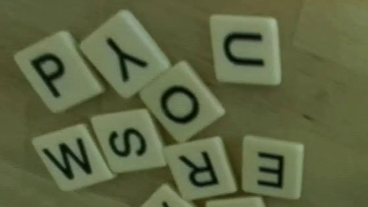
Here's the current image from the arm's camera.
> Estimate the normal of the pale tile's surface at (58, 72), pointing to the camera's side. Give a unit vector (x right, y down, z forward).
x=-0.41, y=0.17, z=-0.90
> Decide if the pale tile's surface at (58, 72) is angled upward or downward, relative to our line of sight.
down
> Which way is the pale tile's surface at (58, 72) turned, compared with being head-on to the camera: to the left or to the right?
left
